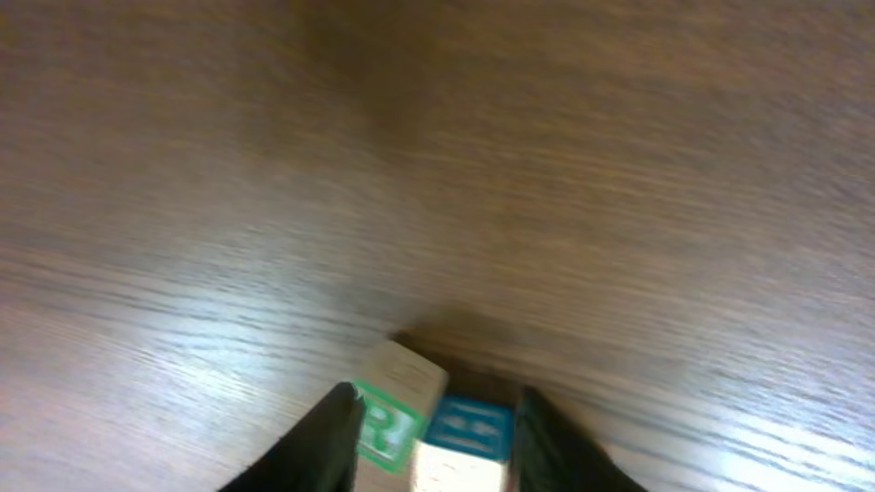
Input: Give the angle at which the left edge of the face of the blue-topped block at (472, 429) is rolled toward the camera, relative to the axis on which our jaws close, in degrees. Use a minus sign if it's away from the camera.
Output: 6
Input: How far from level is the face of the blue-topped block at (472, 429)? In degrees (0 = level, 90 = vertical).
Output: 88°
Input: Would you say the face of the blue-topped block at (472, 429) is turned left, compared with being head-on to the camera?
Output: No
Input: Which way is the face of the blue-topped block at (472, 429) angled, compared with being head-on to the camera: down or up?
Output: Up
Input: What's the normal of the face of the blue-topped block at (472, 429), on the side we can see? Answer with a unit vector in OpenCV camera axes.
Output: [0.11, -0.94, -0.32]
